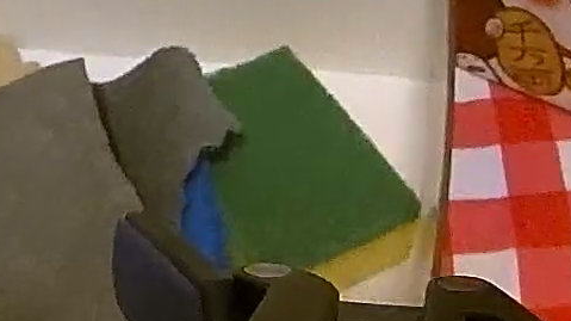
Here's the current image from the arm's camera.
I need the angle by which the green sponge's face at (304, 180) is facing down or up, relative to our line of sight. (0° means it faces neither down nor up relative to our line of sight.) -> 37° up.
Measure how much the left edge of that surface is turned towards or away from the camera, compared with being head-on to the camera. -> 1° away from the camera.
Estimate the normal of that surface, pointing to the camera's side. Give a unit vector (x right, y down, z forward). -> x=-0.03, y=-0.63, z=-0.78
